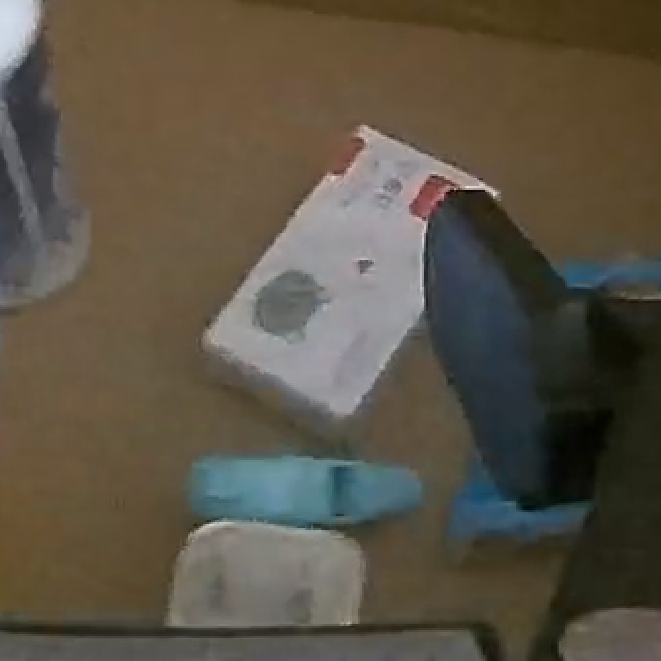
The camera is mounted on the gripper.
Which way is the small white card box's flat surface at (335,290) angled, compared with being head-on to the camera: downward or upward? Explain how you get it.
Normal (right, down, forward): [-0.03, -0.42, -0.91]
Result: Up
